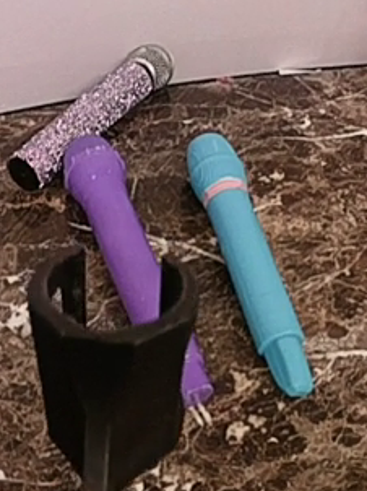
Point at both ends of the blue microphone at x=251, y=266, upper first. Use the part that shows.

x=202, y=134 and x=299, y=397

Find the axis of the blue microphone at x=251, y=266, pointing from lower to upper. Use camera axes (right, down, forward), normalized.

(-0.22, -0.77, 0.59)

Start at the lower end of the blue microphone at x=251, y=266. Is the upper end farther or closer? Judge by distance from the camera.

Farther

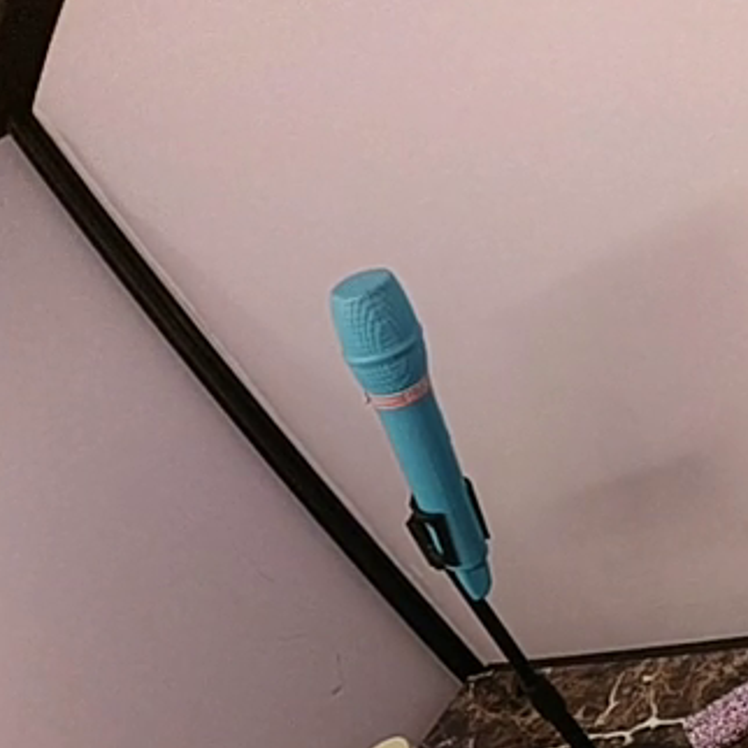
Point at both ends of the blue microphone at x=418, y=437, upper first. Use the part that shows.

x=359, y=273 and x=479, y=600

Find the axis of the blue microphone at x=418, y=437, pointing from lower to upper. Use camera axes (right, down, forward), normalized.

(-0.32, -0.83, -0.46)

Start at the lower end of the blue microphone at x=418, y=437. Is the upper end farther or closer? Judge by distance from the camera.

Closer

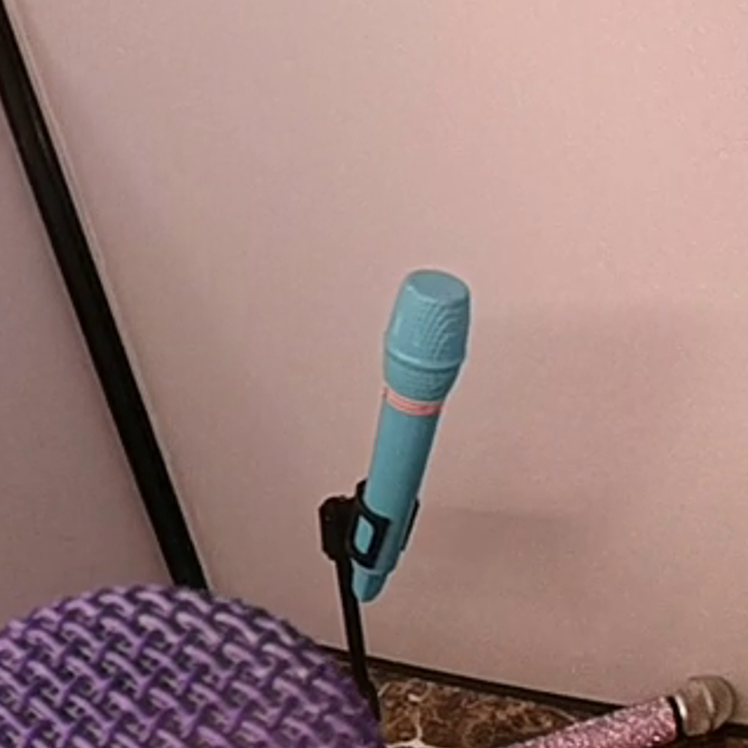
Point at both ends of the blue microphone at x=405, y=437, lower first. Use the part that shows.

x=363, y=601 and x=440, y=272

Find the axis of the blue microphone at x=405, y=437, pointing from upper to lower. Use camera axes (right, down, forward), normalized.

(-0.15, 0.82, 0.56)

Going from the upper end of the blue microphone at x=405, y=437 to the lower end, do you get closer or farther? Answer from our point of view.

Farther

